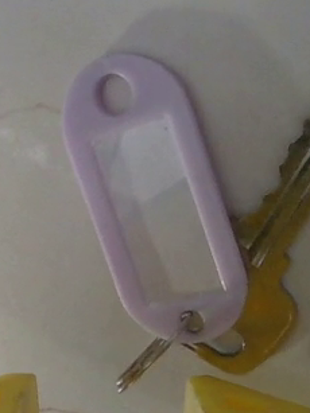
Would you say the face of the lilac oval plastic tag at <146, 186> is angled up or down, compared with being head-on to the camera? Down.
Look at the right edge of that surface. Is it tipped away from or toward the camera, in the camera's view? Toward the camera.
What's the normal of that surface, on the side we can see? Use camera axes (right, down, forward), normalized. [-0.31, 0.33, -0.89]
